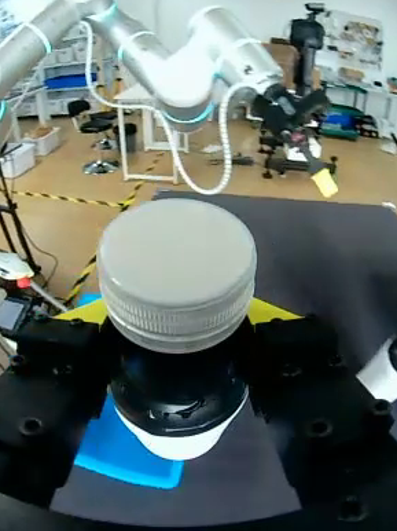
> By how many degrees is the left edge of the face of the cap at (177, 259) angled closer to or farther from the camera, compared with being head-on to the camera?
closer by 1°
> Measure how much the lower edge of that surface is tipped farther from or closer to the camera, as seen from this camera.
closer by 37°
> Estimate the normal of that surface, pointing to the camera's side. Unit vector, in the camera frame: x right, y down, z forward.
(0.07, -0.59, -0.81)
